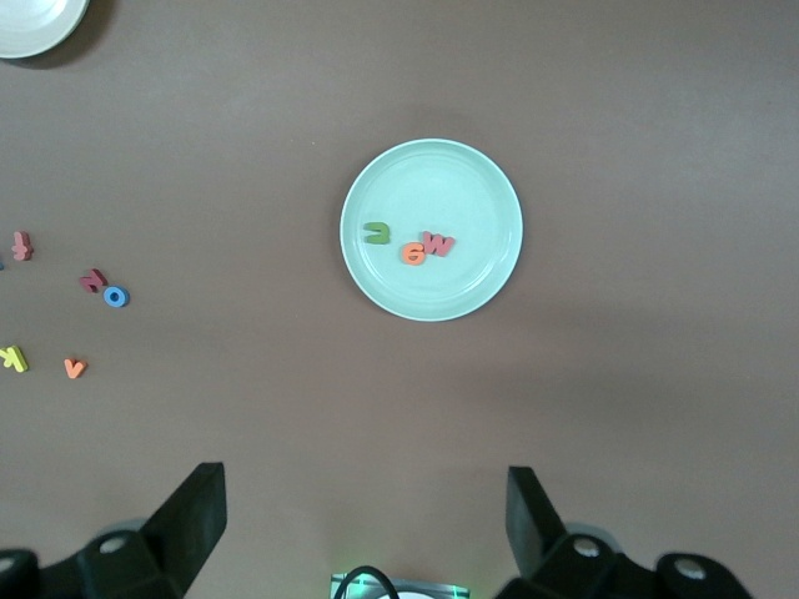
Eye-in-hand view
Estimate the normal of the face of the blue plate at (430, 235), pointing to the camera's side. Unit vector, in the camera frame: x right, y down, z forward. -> (-0.02, 0.26, -0.96)
